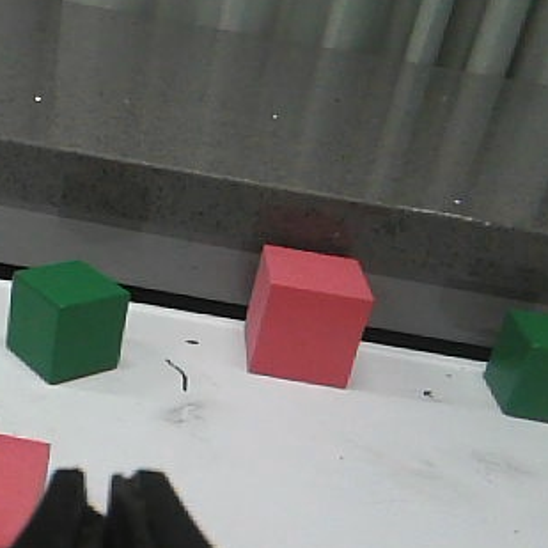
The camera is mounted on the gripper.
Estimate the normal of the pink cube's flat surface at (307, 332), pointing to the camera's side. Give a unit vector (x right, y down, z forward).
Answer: x=0.05, y=0.42, z=-0.91
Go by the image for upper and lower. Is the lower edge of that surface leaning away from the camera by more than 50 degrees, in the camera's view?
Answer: No
